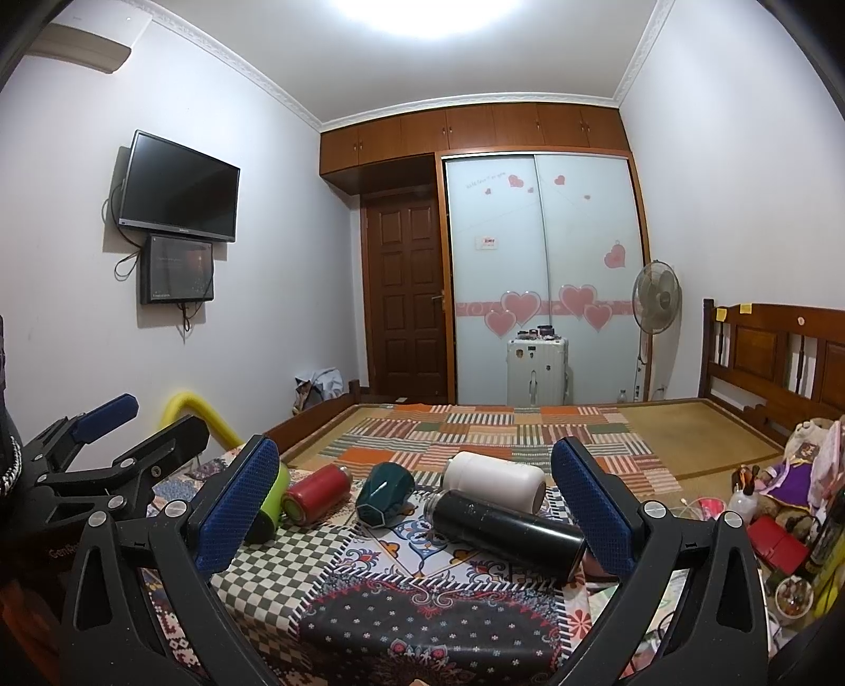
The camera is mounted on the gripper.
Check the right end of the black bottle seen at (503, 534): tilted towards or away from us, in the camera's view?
Towards.
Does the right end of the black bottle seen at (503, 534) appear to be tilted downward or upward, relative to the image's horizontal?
Down.
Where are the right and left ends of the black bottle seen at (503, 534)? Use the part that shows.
(581, 560) and (427, 501)
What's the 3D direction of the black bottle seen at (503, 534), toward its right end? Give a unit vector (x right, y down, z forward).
[0.75, 0.07, -0.66]
